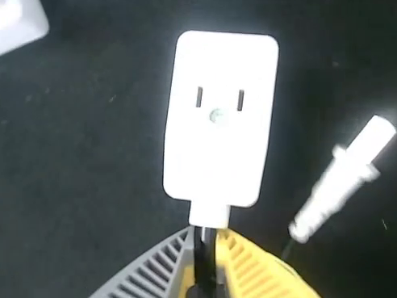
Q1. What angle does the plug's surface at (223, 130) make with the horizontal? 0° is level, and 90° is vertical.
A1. 6°

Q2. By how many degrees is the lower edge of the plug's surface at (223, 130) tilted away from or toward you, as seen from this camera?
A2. 3° toward

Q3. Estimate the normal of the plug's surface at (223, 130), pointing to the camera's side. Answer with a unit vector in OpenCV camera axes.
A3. (-0.02, -0.01, -1.00)

